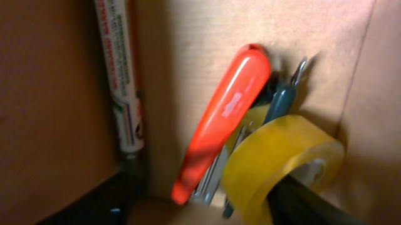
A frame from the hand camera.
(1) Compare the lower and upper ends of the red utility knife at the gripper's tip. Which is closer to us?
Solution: Upper
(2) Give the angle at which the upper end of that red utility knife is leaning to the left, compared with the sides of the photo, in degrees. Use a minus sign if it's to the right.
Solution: -28
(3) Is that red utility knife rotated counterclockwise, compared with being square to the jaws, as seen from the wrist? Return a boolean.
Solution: False
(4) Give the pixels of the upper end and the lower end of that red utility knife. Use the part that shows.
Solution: (261, 45) and (176, 202)
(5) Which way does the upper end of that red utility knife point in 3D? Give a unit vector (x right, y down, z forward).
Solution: [0.37, -0.79, -0.49]
